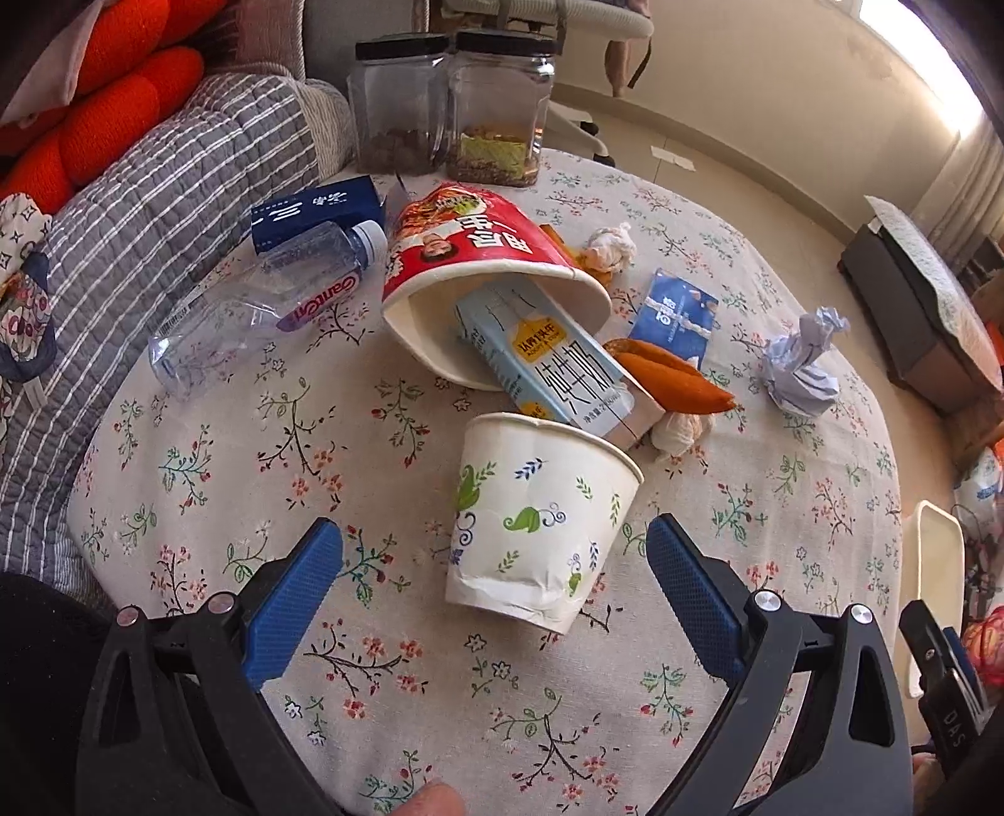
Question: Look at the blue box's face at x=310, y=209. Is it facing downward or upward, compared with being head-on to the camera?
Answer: Upward.

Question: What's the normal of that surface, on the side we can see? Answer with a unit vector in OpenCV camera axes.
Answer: [0.15, -0.43, -0.89]

